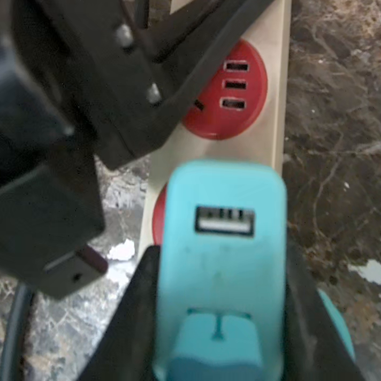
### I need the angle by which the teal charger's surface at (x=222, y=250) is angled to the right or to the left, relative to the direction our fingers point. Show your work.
Normal (right, down, forward): [-0.06, 0.02, -1.00]
Fingers: [0.07, -0.71, 0.70]
Result: To the right by 1°.

